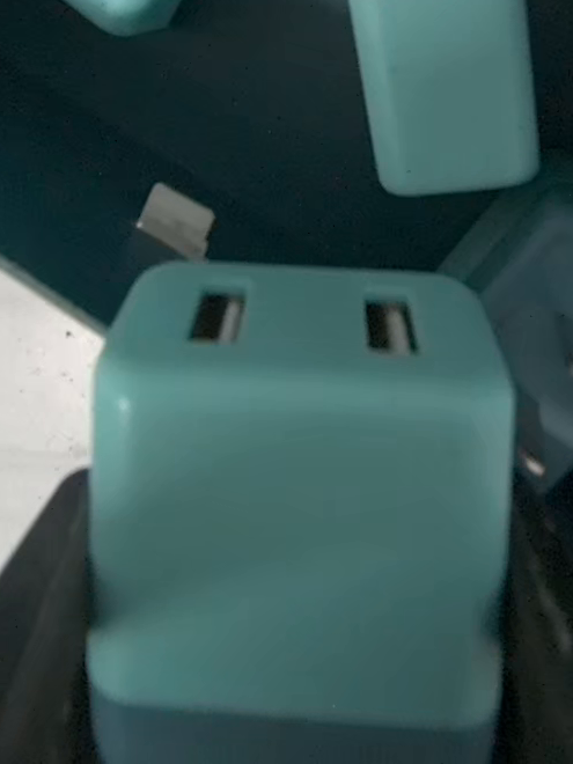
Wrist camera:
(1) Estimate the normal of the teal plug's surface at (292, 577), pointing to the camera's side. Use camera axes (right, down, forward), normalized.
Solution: [-0.07, 0.36, -0.93]
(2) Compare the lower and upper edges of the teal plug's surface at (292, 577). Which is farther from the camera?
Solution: the lower edge
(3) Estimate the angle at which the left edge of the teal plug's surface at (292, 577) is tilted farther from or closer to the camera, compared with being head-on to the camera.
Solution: farther from the camera by 4 deg
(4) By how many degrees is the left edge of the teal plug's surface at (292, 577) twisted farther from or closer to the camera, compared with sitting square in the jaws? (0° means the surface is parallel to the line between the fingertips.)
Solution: farther from the camera by 3 deg
